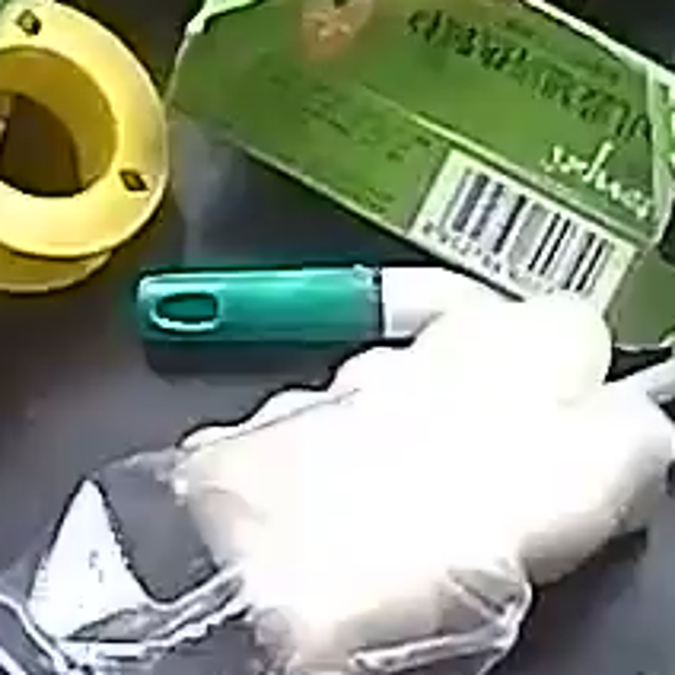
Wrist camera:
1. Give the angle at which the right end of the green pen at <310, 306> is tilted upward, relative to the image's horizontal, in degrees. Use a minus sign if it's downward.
3
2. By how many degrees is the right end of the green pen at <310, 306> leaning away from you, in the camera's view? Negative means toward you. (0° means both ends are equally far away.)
-4
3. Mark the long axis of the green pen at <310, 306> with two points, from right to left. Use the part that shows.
<485, 297> and <135, 315>
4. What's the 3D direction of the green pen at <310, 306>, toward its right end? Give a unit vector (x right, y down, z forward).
x=1.00, y=-0.05, z=-0.06
